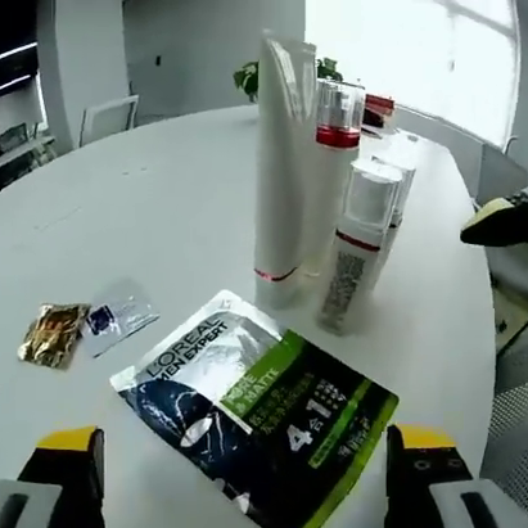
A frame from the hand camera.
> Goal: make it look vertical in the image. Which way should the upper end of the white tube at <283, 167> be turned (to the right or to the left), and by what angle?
Turn it 3° to the left
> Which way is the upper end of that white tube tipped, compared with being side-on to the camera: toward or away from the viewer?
Toward the viewer
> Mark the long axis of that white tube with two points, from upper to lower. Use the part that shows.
<286, 33> and <274, 306>
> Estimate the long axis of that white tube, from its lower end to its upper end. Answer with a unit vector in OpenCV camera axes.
x=0.02, y=-0.76, z=-0.65
